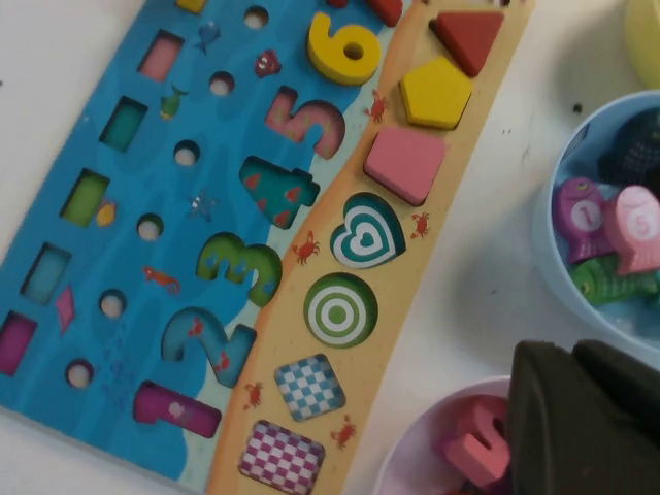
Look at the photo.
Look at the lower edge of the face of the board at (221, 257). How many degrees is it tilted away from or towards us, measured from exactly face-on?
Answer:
towards us by 11°
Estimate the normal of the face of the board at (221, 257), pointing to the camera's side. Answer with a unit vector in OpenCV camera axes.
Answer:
(0.07, -0.20, -0.98)
